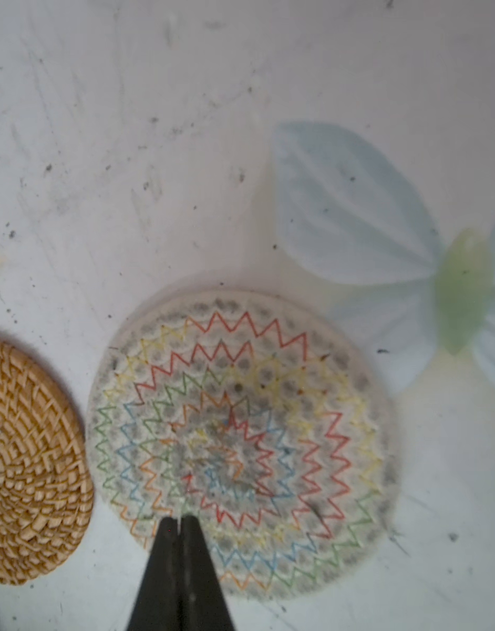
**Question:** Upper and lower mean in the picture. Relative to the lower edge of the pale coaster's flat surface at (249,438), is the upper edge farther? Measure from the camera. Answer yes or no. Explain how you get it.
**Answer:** Normal (right, down, forward): (-0.07, 0.15, -0.99)
Result: No

